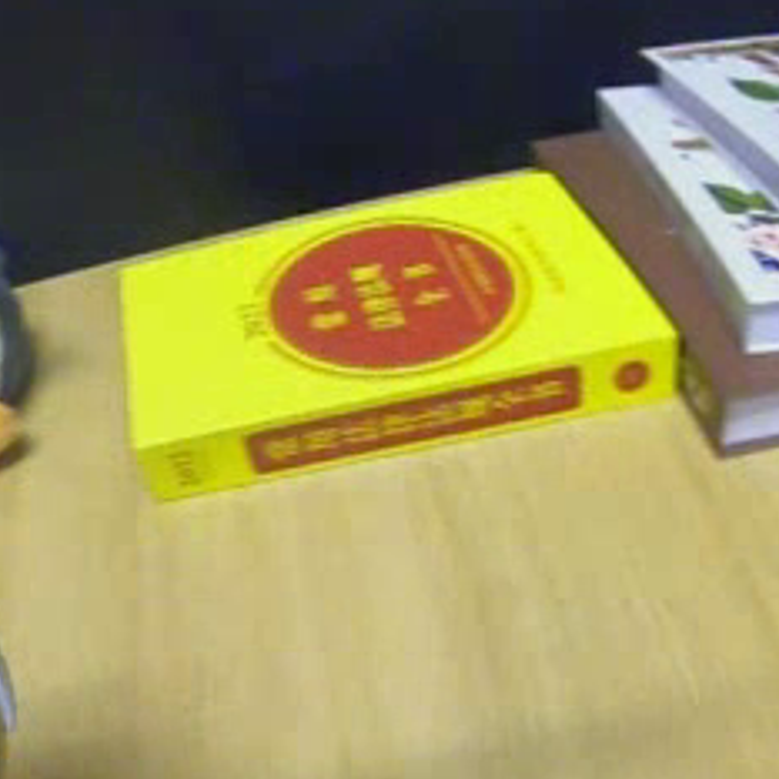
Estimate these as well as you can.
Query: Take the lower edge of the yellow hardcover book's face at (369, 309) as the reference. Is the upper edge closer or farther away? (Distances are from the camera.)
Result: Farther away.
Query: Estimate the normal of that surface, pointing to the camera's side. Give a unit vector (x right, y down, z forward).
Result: x=-0.13, y=-0.75, z=-0.65
